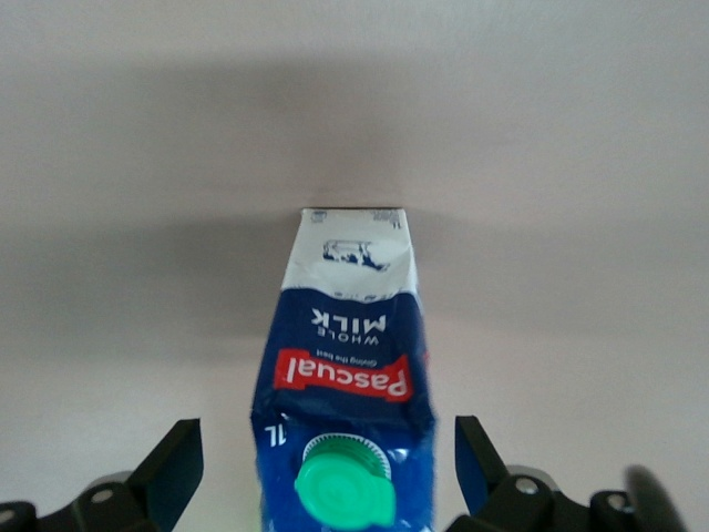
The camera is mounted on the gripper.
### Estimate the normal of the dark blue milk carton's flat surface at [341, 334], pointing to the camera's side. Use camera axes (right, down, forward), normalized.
[0.02, -0.83, -0.56]

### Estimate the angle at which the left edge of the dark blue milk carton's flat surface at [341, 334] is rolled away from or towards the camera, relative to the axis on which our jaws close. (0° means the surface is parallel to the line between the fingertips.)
2° towards.

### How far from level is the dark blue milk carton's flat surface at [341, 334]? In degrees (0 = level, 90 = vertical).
85°.

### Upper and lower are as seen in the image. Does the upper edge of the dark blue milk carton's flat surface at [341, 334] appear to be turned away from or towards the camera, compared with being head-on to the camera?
Away.

